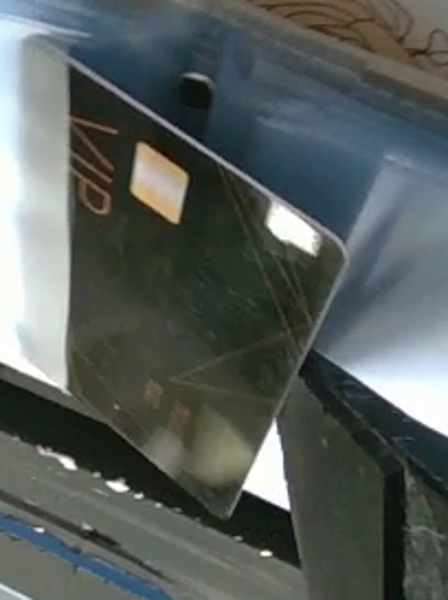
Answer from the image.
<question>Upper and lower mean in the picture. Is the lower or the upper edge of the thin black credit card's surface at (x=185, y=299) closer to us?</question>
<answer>upper</answer>
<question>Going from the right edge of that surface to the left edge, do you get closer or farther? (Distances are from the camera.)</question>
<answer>farther</answer>
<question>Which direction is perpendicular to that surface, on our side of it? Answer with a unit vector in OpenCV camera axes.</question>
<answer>x=-0.60, y=0.58, z=-0.55</answer>
